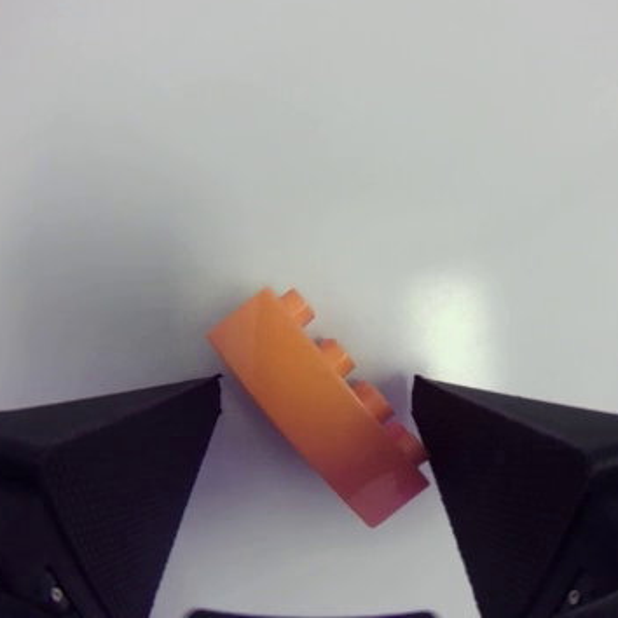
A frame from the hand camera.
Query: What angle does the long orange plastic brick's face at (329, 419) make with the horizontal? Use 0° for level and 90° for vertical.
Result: 3 deg
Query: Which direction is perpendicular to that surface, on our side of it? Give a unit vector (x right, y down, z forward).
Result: x=0.01, y=0.01, z=-1.00
